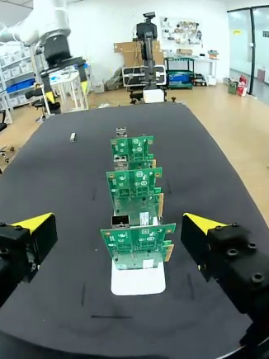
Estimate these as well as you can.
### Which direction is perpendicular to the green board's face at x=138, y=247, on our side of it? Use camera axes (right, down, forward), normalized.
(0.03, 0.68, -0.73)

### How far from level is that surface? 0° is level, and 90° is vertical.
90 degrees

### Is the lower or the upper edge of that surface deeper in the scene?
the lower edge

